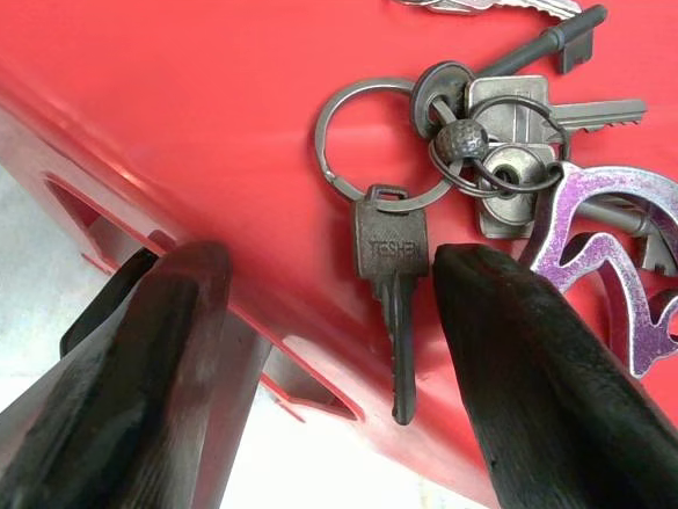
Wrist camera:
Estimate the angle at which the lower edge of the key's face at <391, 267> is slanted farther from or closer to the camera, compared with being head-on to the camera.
closer by 7°

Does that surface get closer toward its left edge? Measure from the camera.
yes

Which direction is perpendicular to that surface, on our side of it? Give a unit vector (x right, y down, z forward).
x=0.23, y=-0.14, z=-0.96

